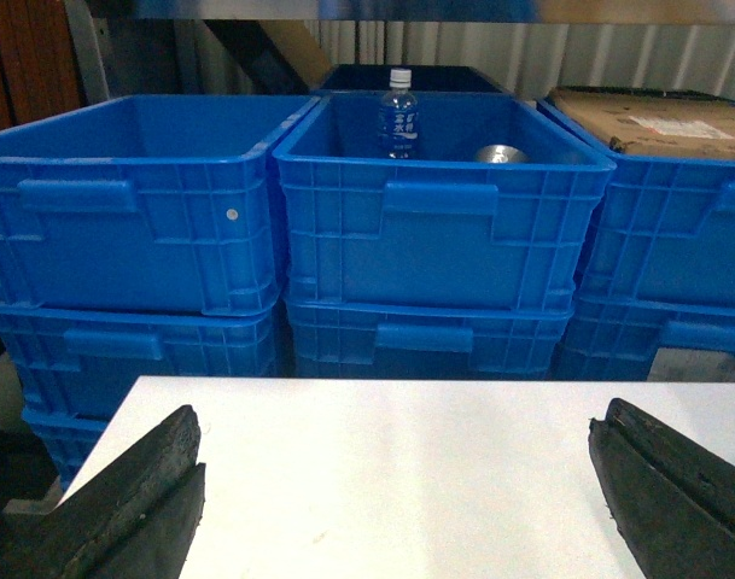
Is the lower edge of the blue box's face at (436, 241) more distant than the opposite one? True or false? True
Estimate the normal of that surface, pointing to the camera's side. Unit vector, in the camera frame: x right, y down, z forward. [-0.05, 0.52, -0.85]
